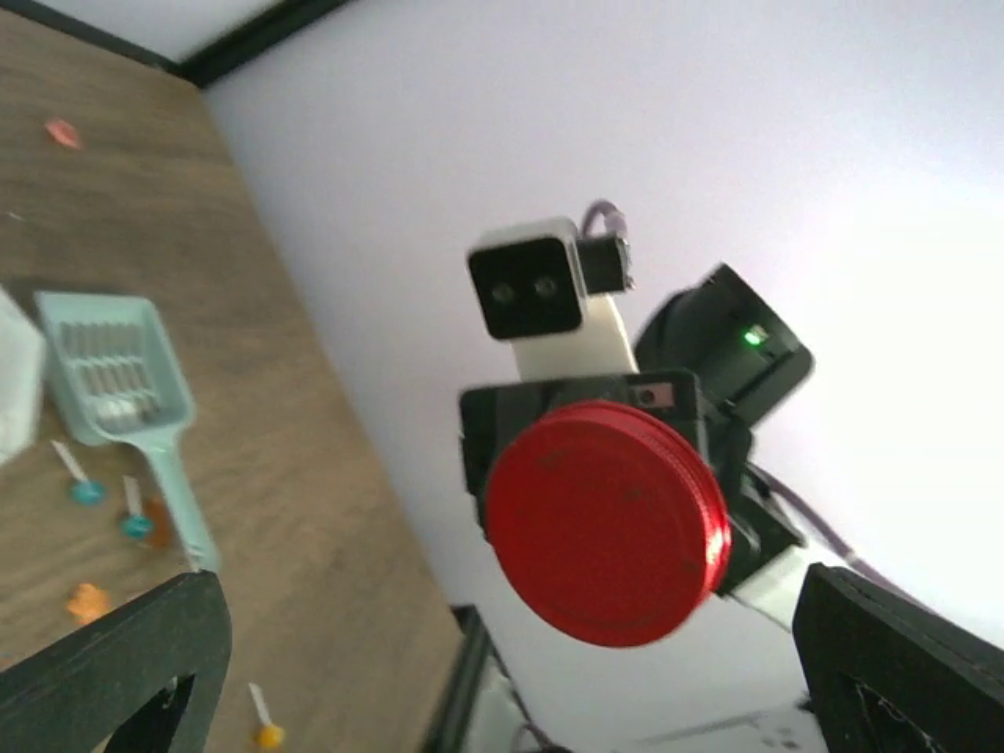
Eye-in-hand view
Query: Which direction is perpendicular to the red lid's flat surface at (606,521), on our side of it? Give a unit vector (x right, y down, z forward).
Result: x=-0.49, y=0.17, z=-0.86
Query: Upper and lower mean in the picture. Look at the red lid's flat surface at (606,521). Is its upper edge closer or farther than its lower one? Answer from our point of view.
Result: closer
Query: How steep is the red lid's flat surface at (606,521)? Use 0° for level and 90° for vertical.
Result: 72°
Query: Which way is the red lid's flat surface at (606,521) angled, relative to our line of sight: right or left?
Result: left
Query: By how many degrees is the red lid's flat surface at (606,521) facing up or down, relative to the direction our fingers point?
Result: 14° up
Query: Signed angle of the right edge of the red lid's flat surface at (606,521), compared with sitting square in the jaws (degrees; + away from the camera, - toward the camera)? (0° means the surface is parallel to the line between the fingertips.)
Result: -29
